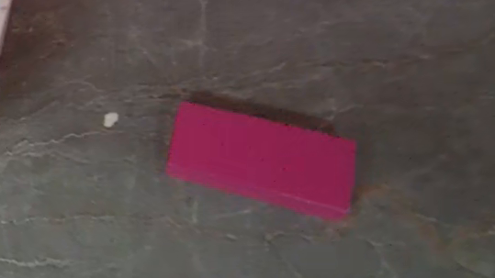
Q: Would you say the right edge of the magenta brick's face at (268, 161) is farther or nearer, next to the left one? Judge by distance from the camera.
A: Farther
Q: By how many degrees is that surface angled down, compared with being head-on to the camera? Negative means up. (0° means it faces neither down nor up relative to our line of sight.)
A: -17
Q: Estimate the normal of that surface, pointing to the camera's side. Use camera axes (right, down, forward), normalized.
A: x=0.20, y=-0.32, z=-0.93
